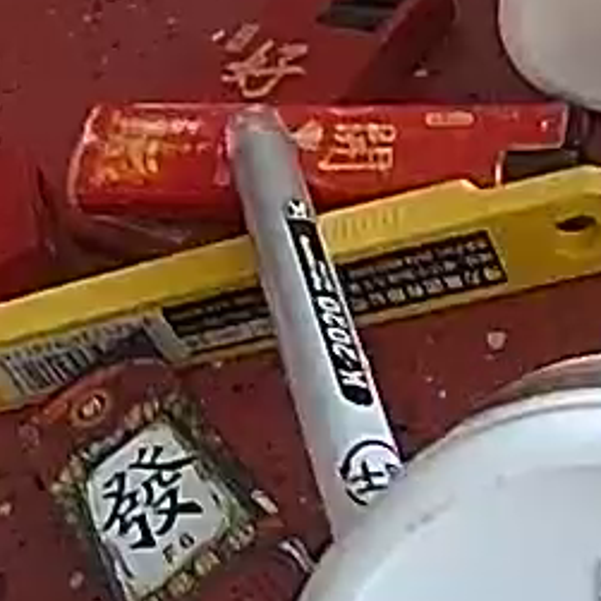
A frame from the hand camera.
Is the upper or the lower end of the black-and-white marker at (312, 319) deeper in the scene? Upper
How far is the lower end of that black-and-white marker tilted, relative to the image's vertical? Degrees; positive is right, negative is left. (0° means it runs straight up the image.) 17
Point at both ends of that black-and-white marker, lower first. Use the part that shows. (378, 530) and (250, 106)
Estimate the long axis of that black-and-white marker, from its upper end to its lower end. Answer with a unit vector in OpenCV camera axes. (0.21, 0.71, -0.67)
